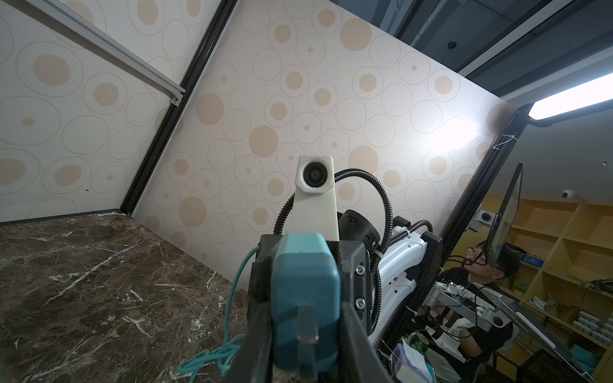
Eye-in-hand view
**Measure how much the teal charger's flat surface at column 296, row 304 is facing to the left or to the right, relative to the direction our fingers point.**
2 degrees left

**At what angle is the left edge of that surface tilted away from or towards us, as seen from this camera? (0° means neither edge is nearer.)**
3 degrees away

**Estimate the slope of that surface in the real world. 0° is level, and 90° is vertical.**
84 degrees

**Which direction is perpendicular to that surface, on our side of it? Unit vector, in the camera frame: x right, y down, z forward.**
x=-0.01, y=-0.06, z=-1.00

